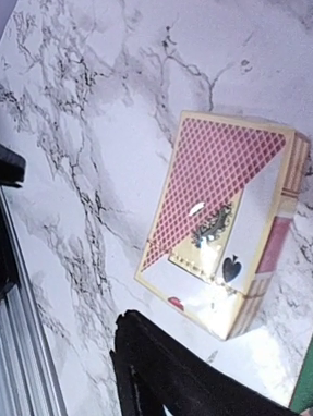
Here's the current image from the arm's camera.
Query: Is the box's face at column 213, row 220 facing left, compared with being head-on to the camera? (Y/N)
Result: Y
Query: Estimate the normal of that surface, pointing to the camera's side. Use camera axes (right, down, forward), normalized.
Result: [-0.65, -0.08, -0.76]
